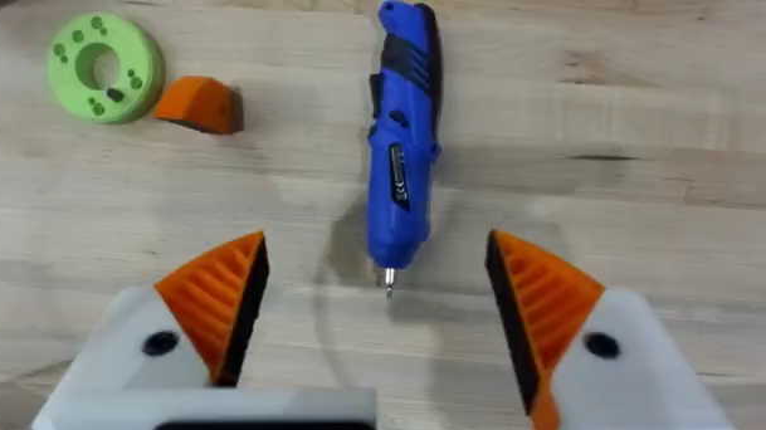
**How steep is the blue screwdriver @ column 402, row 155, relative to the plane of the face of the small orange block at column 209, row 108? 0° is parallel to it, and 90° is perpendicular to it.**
1 degree.

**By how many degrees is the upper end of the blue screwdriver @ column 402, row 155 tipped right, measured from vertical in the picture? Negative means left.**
5

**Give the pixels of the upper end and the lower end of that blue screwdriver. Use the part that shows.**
column 416, row 1 and column 389, row 296

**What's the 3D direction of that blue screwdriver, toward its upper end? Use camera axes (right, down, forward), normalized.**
(0.09, -1.00, -0.01)

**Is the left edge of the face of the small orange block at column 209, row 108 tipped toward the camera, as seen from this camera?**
Yes.

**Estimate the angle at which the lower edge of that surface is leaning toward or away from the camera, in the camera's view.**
3 degrees away from the camera.

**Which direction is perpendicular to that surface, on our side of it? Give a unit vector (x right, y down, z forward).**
(1.00, 0.07, -0.02)

